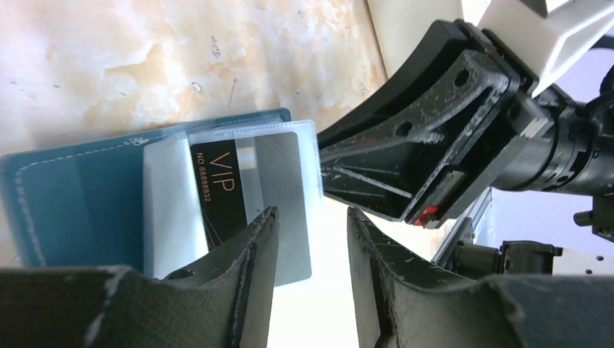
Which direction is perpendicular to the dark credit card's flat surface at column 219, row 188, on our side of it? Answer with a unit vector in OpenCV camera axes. [0.21, 0.18, -0.96]
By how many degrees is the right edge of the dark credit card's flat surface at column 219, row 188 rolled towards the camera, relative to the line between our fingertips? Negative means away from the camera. -13
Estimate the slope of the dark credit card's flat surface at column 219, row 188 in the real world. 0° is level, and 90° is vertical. 37°.
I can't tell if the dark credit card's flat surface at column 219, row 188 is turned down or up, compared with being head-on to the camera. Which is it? Down.
